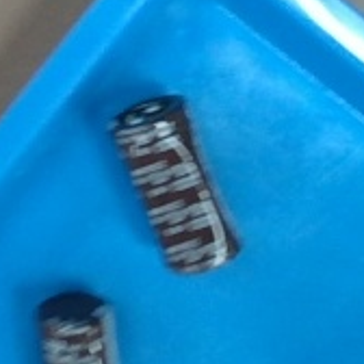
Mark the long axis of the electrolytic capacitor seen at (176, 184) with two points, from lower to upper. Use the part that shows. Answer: (206, 271) and (147, 101)
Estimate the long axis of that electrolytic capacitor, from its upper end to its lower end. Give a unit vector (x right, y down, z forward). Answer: [0.29, 0.88, 0.37]
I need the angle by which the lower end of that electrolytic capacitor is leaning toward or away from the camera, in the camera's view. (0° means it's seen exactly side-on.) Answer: 22° away from the camera
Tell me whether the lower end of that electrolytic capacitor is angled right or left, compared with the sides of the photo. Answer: right
